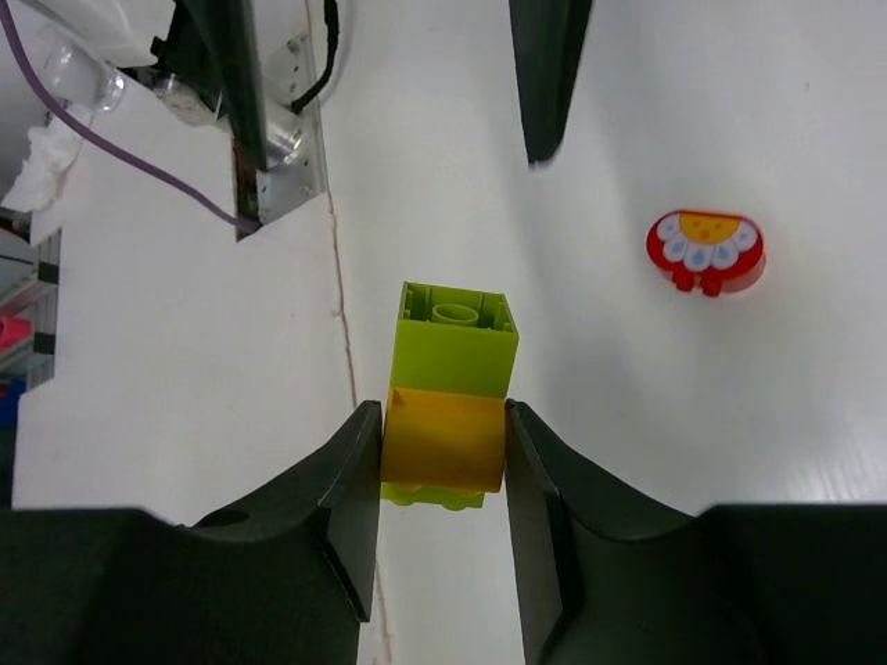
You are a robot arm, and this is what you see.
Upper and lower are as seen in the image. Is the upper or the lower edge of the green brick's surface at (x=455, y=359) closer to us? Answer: Upper.
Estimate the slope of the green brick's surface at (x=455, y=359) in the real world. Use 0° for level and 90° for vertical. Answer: 45 deg.
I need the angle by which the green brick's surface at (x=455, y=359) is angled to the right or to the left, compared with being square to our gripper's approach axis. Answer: Right by 2 deg.
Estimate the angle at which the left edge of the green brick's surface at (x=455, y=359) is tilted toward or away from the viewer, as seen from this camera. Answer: Toward by 3 deg.
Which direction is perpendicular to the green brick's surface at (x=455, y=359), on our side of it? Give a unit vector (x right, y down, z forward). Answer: (0.02, 0.33, -0.95)
